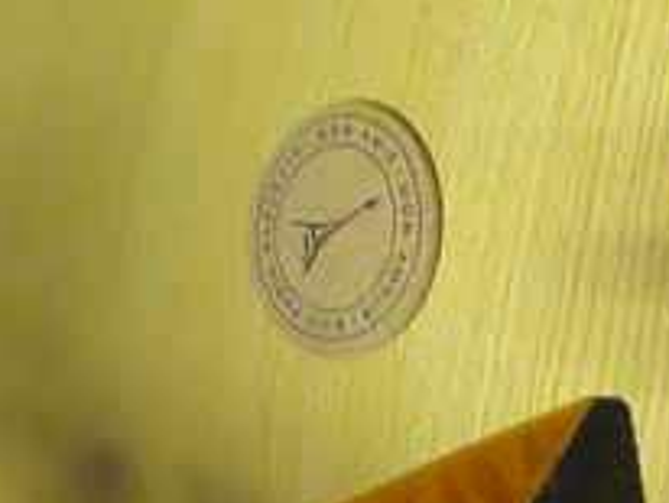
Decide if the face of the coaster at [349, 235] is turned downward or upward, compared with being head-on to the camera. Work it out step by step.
Normal (right, down, forward): x=-0.74, y=-0.11, z=-0.67
Result: Up.

